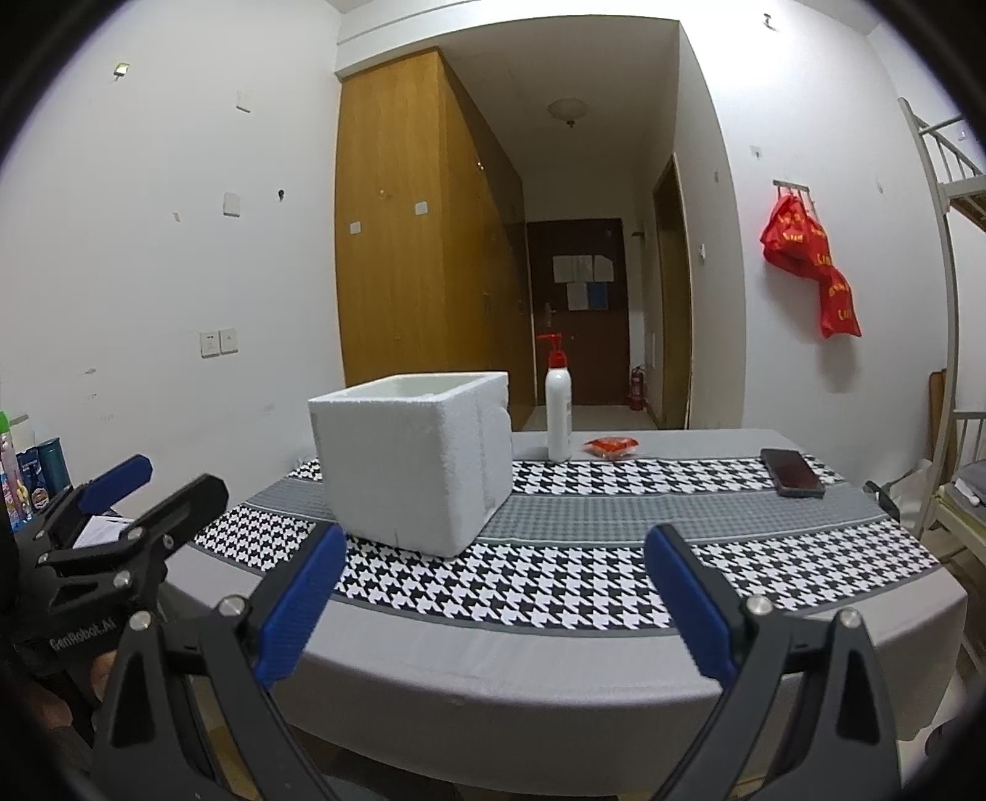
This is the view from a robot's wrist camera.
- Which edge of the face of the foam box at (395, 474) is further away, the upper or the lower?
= The lower edge
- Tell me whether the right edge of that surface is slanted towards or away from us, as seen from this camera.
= Towards us
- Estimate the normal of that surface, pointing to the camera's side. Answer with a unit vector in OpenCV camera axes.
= (-0.30, 0.19, -0.93)
